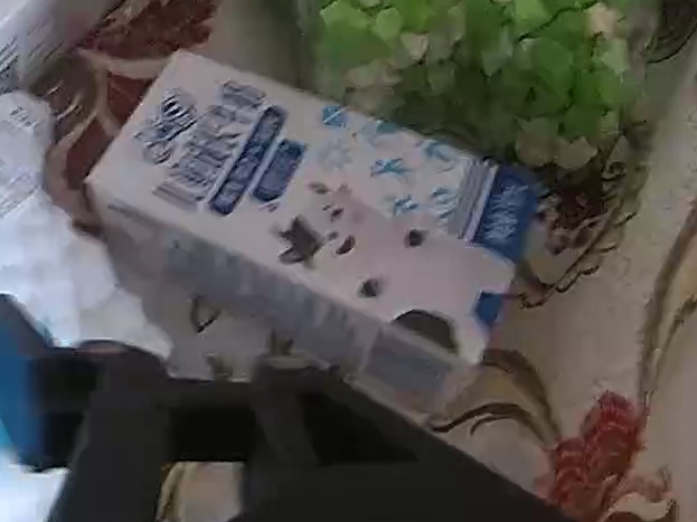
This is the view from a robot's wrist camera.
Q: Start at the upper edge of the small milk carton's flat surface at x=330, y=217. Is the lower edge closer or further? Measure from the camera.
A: closer
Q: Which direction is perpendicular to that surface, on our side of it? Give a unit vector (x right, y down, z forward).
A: x=0.08, y=-0.48, z=-0.87
